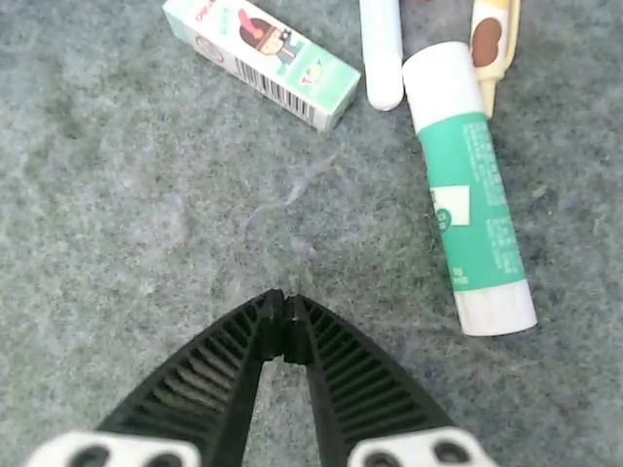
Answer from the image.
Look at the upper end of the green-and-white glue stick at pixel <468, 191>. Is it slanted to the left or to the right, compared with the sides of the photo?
To the left
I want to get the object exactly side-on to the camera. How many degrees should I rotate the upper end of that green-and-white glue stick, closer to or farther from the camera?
Turn it 6 degrees closer to the camera
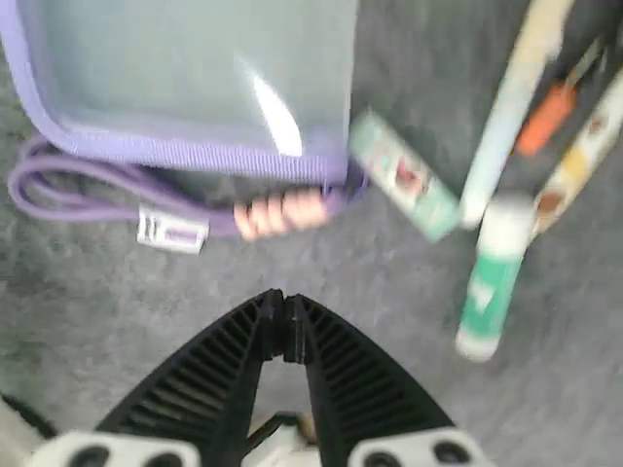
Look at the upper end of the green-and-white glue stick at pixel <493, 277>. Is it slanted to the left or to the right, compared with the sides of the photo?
To the right
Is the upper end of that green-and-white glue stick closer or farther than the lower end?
Closer
